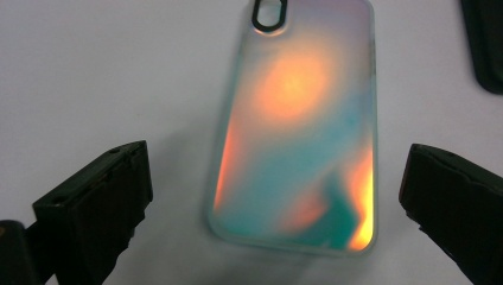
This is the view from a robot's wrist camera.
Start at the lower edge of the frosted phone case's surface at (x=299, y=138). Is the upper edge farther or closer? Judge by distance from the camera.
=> Farther
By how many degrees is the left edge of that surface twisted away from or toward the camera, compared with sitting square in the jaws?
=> 1° away from the camera
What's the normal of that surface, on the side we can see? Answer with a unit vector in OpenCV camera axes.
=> [-0.02, -0.33, -0.94]
